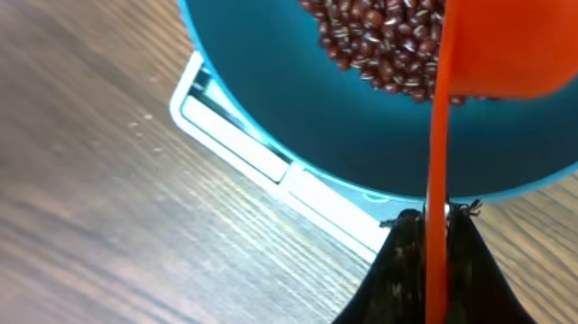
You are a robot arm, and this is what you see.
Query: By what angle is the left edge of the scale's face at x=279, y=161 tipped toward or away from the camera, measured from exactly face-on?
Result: 30 deg away from the camera
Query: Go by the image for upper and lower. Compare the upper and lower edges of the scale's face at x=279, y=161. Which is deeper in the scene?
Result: the lower edge
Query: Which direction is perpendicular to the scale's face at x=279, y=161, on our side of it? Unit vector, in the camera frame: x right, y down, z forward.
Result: [-0.46, 0.35, -0.82]
